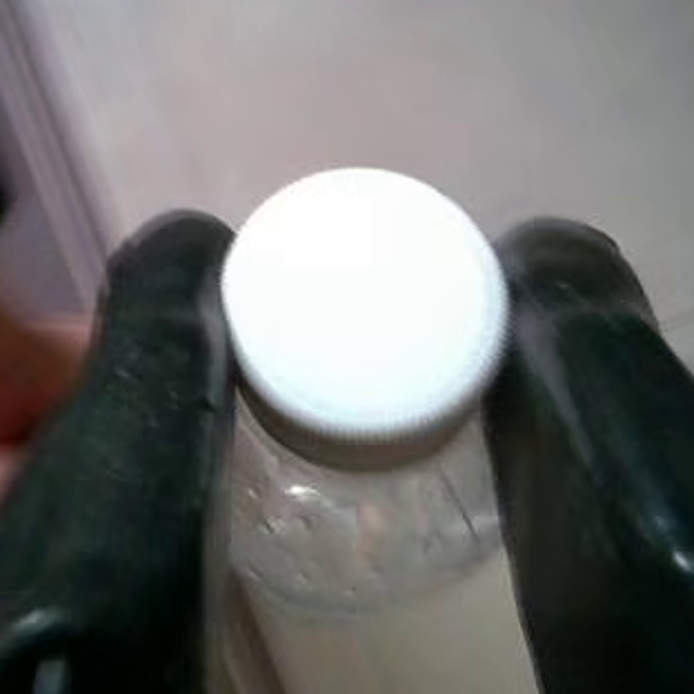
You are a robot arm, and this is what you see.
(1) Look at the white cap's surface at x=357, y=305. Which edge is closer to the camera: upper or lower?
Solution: The lower edge
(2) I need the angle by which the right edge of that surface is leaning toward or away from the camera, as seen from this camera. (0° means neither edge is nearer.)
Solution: Away from the camera by 2 deg
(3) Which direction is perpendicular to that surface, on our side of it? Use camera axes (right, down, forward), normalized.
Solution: x=0.03, y=-0.44, z=-0.90
